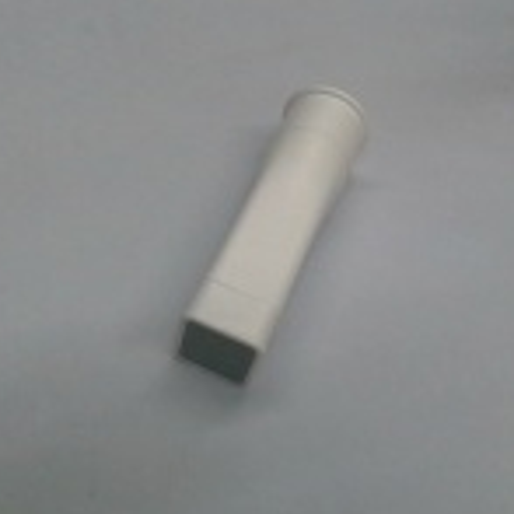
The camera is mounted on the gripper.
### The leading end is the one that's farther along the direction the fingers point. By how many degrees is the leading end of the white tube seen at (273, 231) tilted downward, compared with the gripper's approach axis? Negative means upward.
-32

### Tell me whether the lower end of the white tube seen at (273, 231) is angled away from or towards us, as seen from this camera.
towards us

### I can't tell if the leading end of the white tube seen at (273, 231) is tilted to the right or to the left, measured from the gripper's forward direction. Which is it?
to the right

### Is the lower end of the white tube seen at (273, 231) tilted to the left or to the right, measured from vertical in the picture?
to the left

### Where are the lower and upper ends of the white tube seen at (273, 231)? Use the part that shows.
(208, 368) and (340, 92)

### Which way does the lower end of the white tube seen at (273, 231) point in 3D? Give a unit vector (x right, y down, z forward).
[-0.35, 0.73, -0.59]

